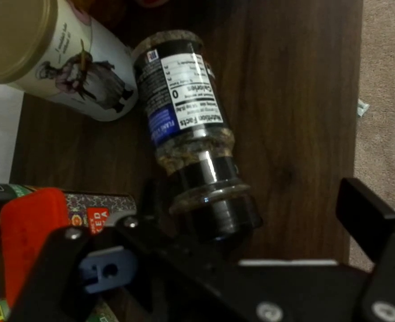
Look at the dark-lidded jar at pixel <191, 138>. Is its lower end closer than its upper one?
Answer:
yes
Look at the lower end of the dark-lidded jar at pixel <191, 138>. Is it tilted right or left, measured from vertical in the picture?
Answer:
right
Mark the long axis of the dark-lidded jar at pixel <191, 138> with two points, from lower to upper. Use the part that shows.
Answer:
<220, 241> and <161, 31>
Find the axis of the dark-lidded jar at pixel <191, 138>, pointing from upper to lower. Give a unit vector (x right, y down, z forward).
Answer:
(0.27, 0.95, -0.18)
